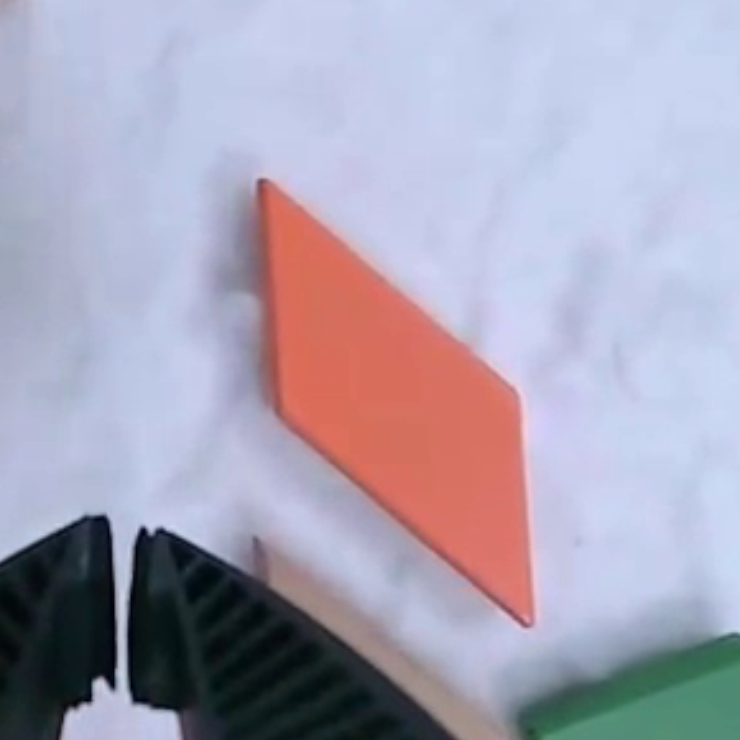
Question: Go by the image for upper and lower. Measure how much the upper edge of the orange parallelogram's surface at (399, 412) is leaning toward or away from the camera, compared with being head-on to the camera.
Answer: 2° away

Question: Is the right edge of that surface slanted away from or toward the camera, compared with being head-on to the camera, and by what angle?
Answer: 15° away

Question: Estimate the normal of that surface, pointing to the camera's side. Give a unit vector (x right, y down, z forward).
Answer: [0.24, -0.07, -0.97]

